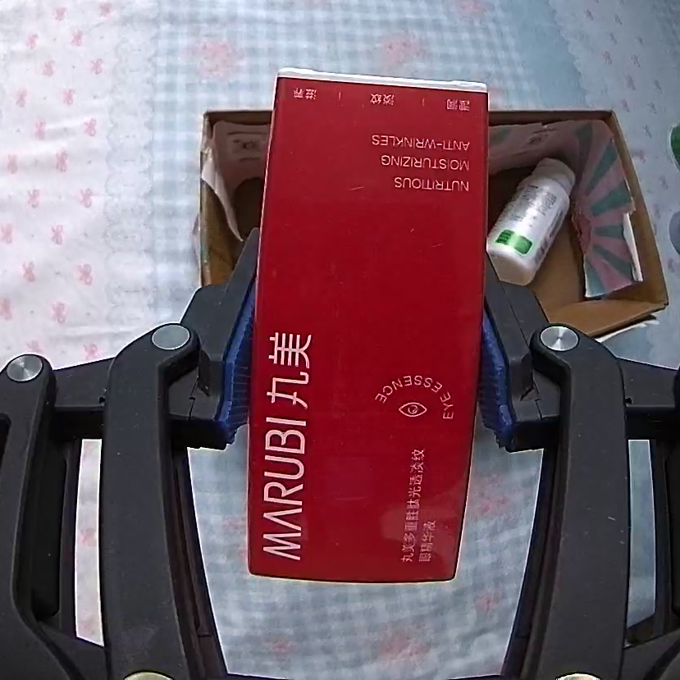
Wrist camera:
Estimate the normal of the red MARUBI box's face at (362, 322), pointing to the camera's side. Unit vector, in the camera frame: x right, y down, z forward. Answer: [0.02, 0.16, -0.99]
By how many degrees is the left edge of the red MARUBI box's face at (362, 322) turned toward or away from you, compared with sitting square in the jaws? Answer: 3° toward me.
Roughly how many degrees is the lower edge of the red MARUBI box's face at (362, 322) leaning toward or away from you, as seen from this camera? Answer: 7° away from me.
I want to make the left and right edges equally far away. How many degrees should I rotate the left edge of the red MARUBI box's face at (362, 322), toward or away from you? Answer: Turn it 3° away from me.
